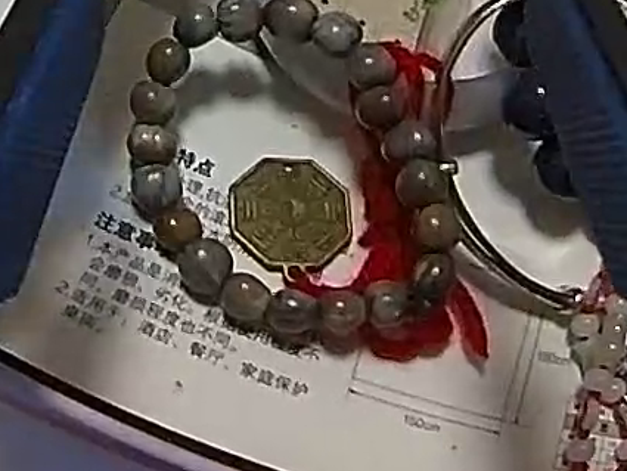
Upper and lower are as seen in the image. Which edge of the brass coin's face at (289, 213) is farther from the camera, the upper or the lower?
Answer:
Upper
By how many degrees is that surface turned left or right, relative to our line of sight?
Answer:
Right by 9°
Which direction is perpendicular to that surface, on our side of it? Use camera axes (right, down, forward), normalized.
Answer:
x=0.16, y=-0.33, z=-0.93
